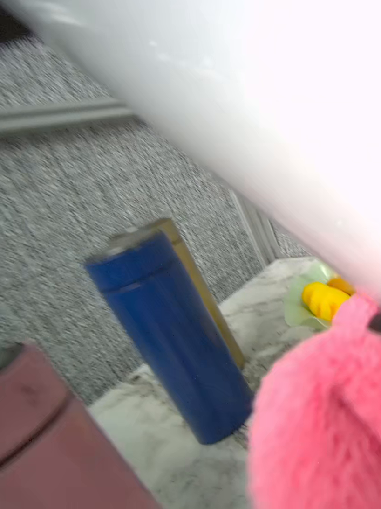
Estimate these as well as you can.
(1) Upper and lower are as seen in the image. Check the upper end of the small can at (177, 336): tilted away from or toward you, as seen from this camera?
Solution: toward me
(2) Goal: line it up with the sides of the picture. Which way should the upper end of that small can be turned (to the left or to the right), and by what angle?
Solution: turn it to the right by 30 deg
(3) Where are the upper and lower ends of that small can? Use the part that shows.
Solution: (119, 236) and (232, 432)
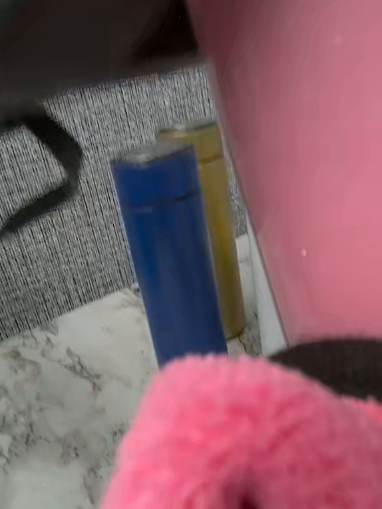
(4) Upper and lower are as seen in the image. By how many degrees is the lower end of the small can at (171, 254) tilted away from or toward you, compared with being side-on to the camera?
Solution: away from me by 23 deg
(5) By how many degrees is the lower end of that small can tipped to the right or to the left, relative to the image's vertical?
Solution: to the right by 10 deg
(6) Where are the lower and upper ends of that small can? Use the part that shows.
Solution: (190, 360) and (151, 143)
